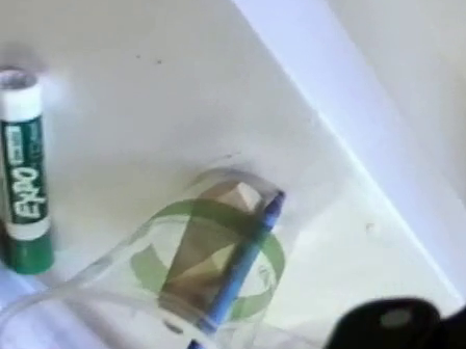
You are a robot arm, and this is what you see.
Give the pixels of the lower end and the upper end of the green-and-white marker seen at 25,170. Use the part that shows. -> 28,275 and 21,66
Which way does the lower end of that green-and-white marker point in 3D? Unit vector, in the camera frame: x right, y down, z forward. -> (-0.07, 0.77, 0.63)
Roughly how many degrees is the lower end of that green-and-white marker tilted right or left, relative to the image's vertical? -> right by 2°
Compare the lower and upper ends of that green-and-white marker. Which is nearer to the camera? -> the upper end
